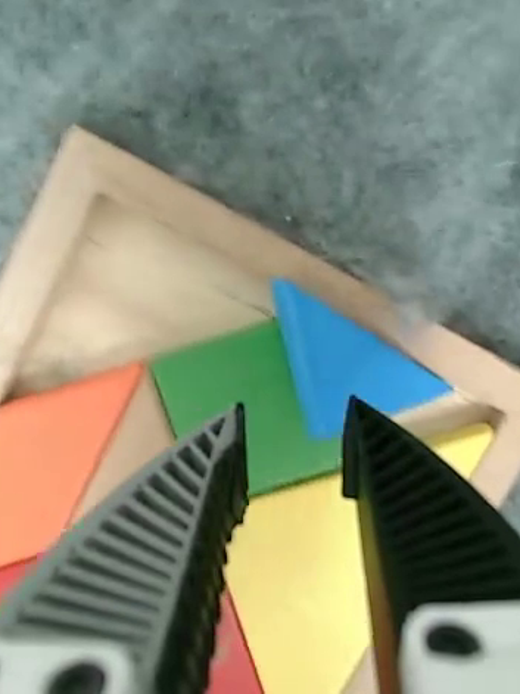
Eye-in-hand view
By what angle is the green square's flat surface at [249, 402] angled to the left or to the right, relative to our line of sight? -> 4 degrees left
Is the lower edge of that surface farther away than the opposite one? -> Yes
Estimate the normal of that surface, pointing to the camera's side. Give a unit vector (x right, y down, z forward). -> [-0.05, 0.10, -0.99]
